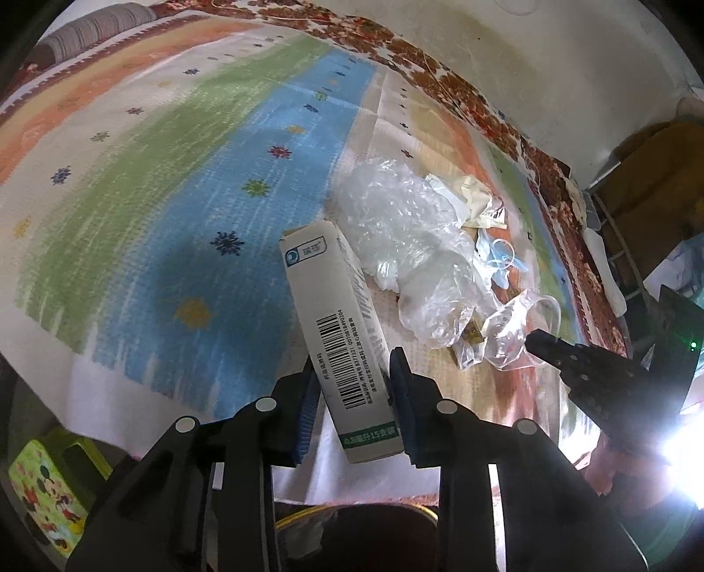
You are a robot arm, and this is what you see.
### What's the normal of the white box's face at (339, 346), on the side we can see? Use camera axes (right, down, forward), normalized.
[-0.06, -0.22, -0.97]

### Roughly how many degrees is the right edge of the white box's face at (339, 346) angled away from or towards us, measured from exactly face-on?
Towards us by 6°

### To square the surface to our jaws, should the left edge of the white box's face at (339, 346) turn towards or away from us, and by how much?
Turn it towards us by 4°

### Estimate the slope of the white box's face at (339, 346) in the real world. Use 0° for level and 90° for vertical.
33°

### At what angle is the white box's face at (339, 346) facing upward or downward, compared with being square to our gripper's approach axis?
Upward by 27°

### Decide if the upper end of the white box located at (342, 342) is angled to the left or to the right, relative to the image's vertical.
To the left

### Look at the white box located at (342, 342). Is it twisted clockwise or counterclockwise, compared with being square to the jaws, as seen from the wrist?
Counterclockwise

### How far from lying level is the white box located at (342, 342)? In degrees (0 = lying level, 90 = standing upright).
4°

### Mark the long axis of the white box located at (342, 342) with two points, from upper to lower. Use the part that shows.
(308, 222) and (380, 460)

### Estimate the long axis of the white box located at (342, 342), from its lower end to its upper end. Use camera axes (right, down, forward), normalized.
[-0.29, -0.93, 0.24]

